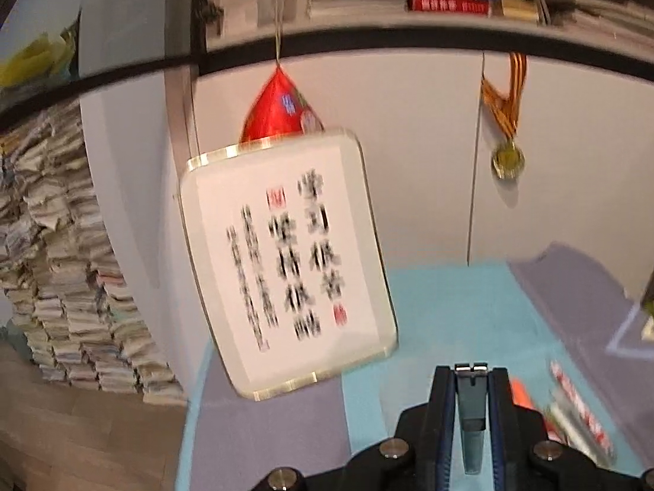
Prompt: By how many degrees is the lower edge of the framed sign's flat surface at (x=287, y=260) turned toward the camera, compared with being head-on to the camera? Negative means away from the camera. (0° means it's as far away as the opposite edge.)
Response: -3

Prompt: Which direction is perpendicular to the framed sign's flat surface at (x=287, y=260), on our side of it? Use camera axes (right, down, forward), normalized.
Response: [0.14, 0.02, -0.99]

